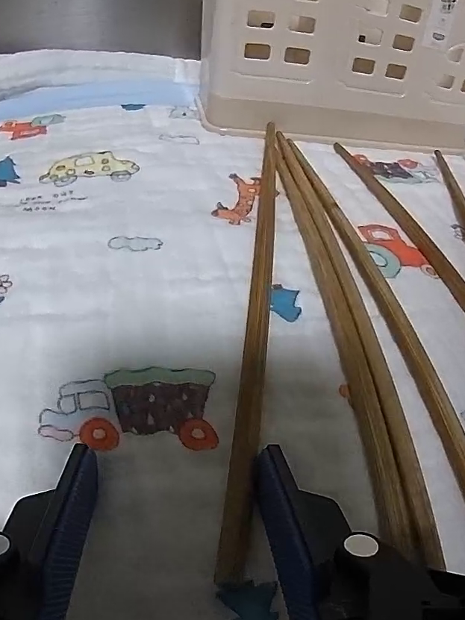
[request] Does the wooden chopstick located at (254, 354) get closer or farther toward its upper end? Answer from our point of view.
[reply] farther
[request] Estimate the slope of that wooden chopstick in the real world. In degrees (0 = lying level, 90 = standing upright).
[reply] 1°
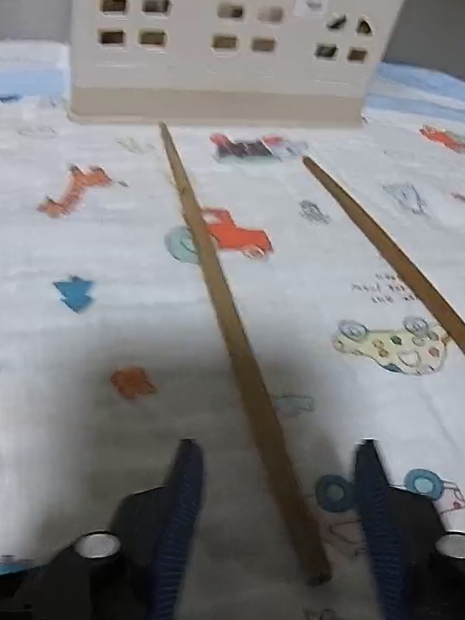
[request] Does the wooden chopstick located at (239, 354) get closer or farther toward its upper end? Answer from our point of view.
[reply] farther
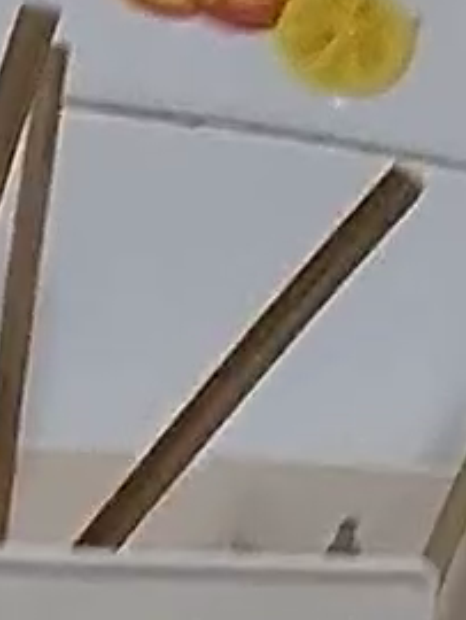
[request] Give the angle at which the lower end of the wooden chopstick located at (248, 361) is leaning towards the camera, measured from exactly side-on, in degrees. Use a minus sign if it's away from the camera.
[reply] -7
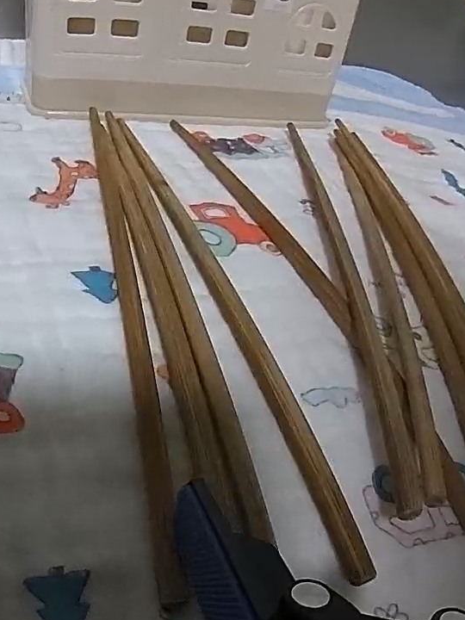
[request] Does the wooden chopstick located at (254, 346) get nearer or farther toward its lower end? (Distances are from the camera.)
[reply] nearer
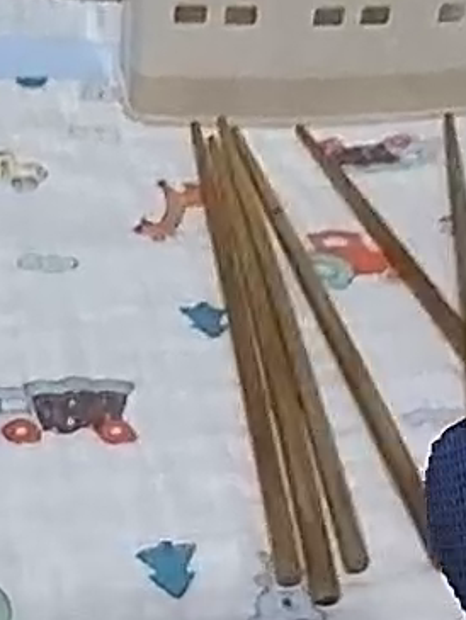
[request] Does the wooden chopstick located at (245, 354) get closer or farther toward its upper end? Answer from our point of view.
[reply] farther
